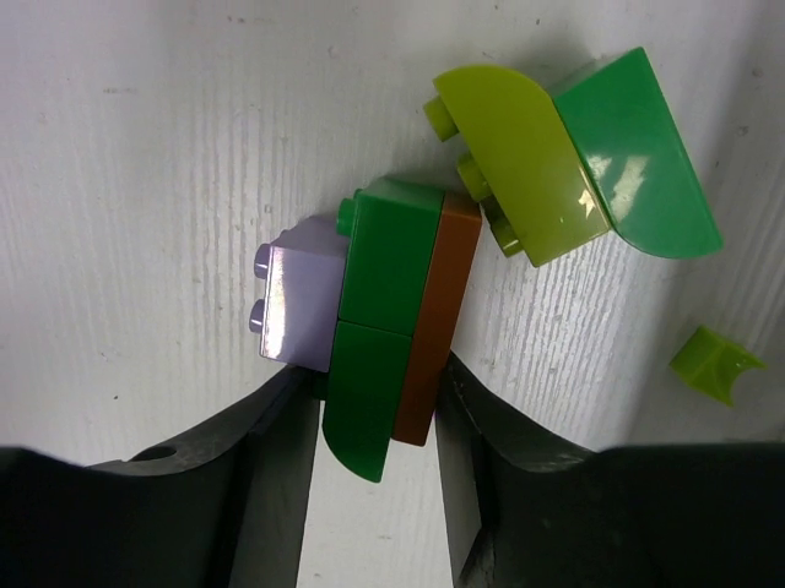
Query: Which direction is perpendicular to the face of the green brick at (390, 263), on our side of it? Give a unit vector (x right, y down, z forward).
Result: [-0.09, 0.35, -0.93]
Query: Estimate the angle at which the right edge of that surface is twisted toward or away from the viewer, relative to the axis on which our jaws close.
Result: toward by 5°
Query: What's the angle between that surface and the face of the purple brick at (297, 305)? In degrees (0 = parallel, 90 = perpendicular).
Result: 4°
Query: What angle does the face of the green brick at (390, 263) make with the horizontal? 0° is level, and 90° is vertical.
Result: 1°
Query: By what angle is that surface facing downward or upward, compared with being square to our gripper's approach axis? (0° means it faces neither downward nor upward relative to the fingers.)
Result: up by 29°
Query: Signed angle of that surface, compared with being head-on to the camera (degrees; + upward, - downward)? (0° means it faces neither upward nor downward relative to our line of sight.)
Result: -17
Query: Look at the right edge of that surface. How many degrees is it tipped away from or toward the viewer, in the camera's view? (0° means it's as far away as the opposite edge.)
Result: toward by 6°
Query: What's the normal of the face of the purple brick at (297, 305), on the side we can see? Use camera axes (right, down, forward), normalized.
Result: [-0.15, 0.31, -0.94]
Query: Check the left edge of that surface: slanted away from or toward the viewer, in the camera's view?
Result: away
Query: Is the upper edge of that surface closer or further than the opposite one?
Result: closer
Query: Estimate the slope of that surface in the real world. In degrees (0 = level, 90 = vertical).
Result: 4°
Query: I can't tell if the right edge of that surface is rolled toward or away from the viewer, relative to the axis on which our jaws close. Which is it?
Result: toward
